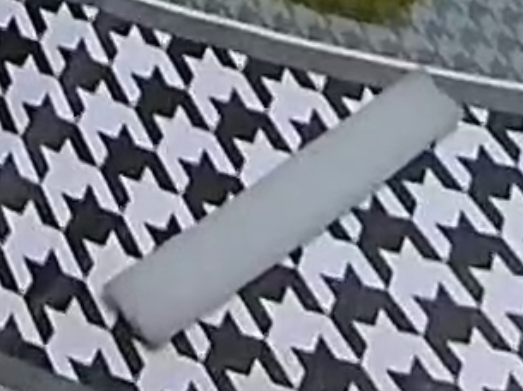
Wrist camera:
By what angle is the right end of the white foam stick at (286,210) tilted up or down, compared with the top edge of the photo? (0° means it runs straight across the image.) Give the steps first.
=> Ends: right (443,87); left (120,319)
Result: Up by 36°.
